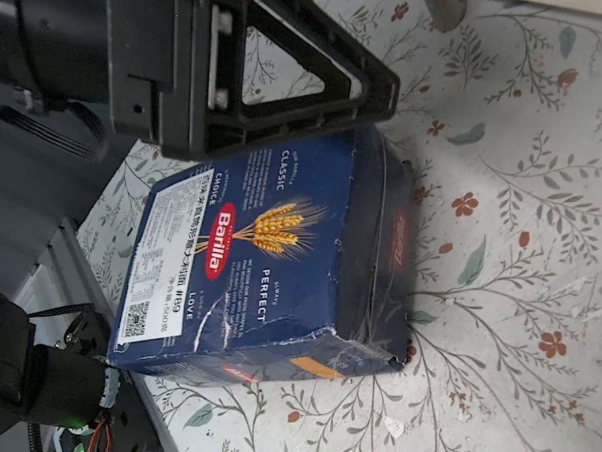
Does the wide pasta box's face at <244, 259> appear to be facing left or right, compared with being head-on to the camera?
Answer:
Left.
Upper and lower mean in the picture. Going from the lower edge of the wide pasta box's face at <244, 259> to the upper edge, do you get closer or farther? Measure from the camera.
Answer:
Farther.
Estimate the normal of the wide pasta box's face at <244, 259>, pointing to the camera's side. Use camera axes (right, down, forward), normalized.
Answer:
x=-0.60, y=-0.48, z=-0.65
